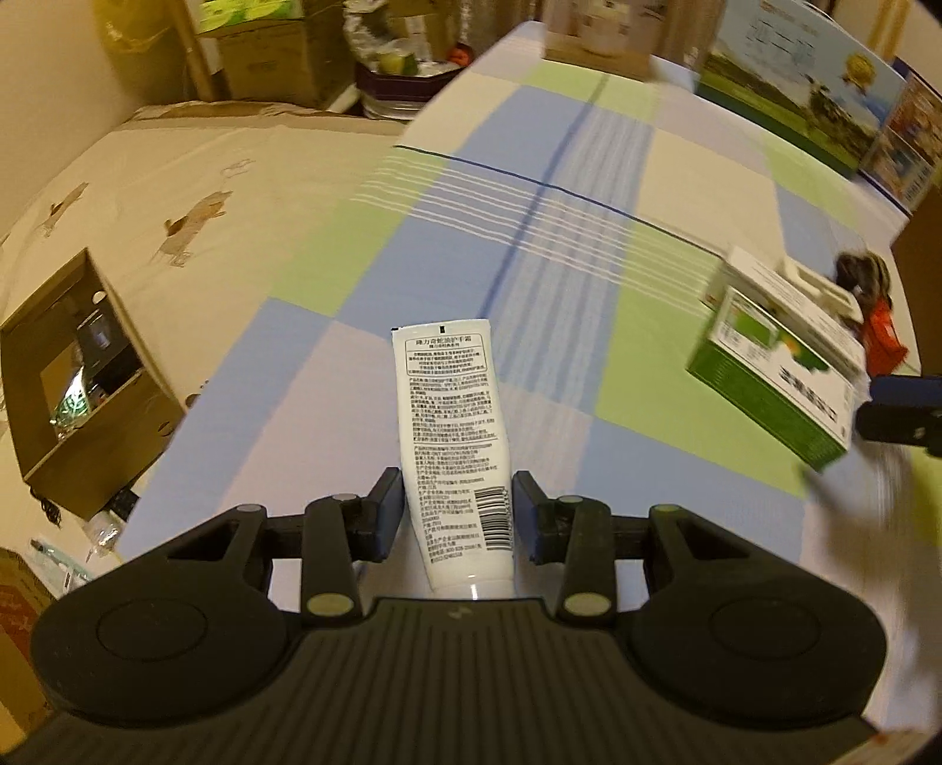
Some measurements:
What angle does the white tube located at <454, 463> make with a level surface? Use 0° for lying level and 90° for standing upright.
3°
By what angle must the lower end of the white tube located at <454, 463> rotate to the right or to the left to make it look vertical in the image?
Turn it left by 6°
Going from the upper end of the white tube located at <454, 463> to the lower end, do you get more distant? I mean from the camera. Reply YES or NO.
NO
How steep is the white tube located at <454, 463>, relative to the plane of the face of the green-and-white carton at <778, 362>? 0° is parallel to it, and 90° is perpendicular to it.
2°
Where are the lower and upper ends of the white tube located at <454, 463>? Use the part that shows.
<470, 602> and <439, 322>
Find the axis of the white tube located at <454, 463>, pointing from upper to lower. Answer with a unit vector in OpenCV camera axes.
x=0.12, y=0.86, z=-0.49
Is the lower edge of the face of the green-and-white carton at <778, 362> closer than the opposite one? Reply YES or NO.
YES
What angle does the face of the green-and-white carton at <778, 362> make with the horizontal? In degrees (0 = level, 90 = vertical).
2°
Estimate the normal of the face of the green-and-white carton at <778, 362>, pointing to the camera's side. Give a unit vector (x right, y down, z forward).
x=0.05, y=-0.48, z=-0.88
